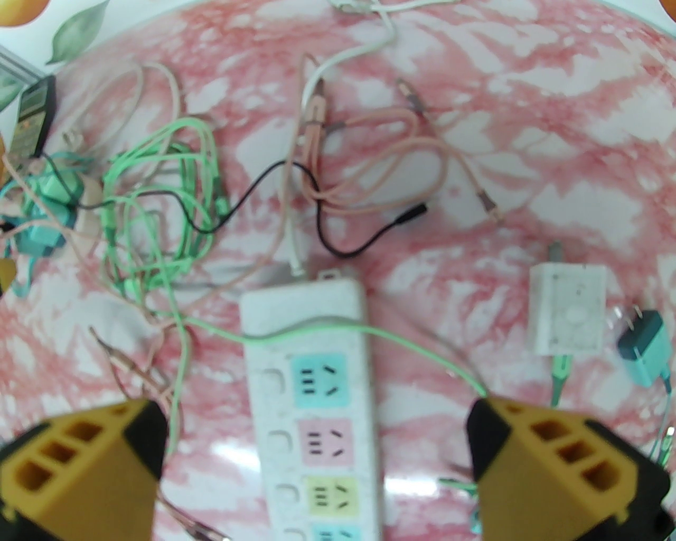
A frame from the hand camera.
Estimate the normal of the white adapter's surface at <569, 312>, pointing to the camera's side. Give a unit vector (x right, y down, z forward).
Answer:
x=-0.22, y=-0.08, z=-0.97
